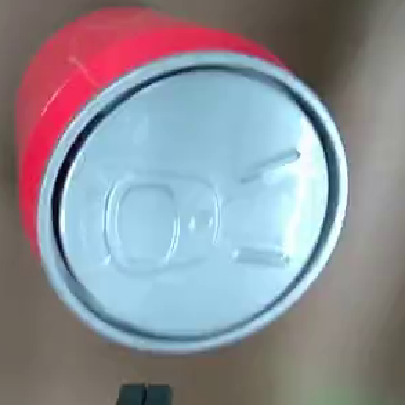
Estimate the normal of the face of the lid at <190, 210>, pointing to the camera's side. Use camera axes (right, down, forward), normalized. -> [0.28, 0.32, -0.91]
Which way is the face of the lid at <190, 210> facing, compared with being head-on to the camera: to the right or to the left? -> Right
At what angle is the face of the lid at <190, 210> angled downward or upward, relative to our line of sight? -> Down by 20 deg
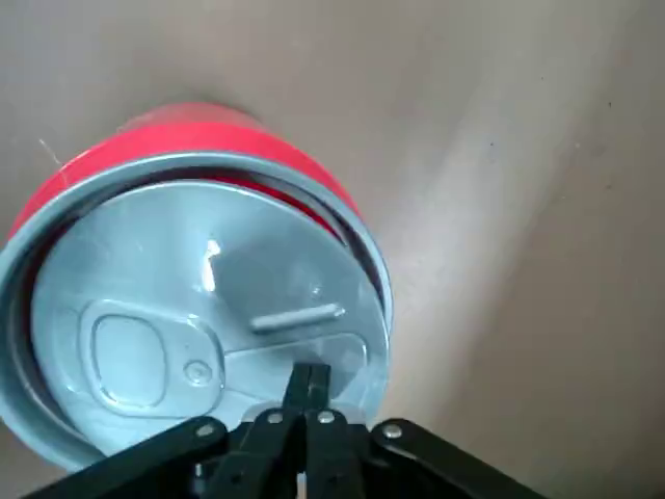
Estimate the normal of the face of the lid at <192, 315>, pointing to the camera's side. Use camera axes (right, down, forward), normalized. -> [0.11, 0.29, -0.95]
